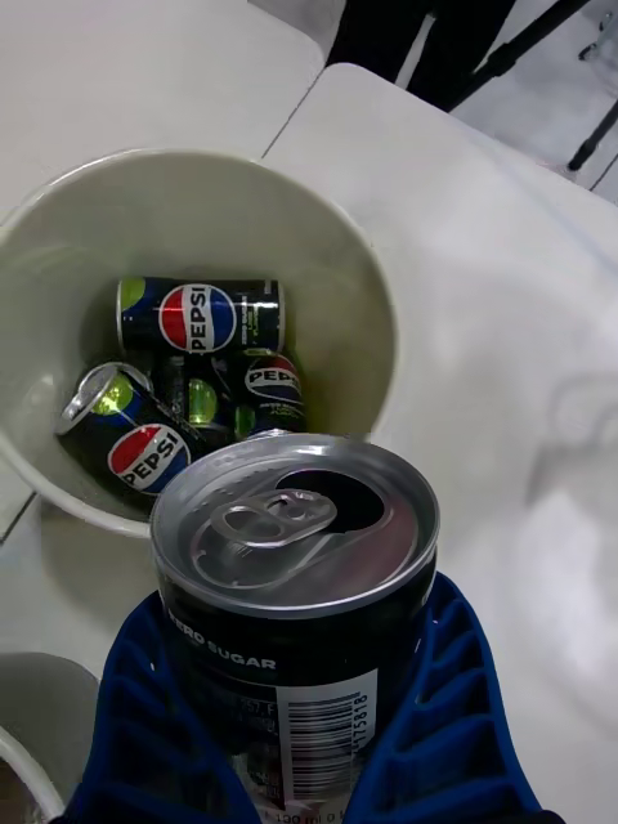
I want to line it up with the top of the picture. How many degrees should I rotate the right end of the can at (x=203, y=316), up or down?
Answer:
Turn it 2 degrees up.
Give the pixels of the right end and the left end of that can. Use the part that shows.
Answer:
(x=285, y=319) and (x=116, y=313)
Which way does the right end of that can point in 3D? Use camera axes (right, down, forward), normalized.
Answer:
(0.99, 0.01, 0.16)
